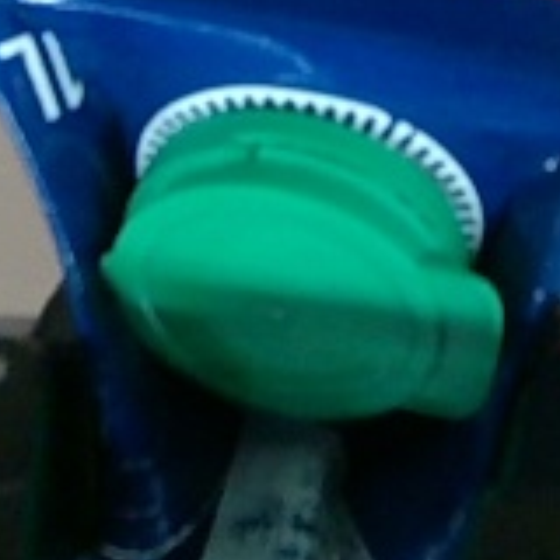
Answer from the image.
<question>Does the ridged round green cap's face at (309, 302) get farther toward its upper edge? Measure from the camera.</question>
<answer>no</answer>
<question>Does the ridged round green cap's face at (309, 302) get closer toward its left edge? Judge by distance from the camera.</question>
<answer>no</answer>
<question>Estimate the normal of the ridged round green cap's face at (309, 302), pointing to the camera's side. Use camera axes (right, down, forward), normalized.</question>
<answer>x=-0.21, y=0.68, z=-0.70</answer>
